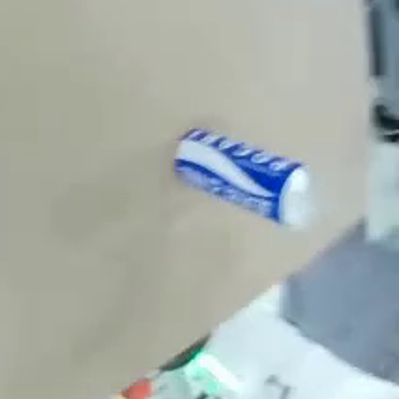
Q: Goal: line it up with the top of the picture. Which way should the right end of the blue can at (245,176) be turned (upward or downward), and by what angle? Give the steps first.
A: Ends: right (313,205); left (176,149)
Result: turn it up by 22°
